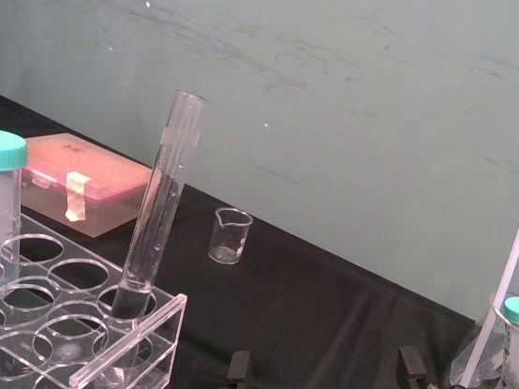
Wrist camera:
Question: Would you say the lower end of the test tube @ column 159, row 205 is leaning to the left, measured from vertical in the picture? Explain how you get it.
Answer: Ends: lower column 125, row 319; upper column 194, row 94
Result: Yes.

